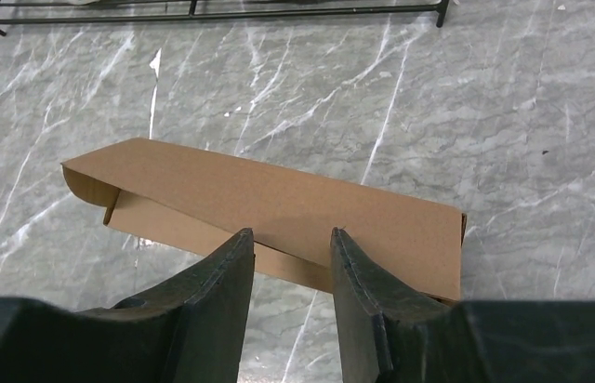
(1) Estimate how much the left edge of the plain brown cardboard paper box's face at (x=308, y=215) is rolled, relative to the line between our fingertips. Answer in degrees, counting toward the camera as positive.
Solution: 2
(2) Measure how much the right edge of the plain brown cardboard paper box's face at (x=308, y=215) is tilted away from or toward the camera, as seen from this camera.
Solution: 2 degrees away from the camera
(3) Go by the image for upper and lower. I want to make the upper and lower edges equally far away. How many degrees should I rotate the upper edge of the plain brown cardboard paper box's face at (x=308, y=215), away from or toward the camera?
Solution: turn it 34 degrees toward the camera
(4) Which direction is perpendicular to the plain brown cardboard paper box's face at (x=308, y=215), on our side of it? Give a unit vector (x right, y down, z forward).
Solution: [0.01, -0.61, -0.79]
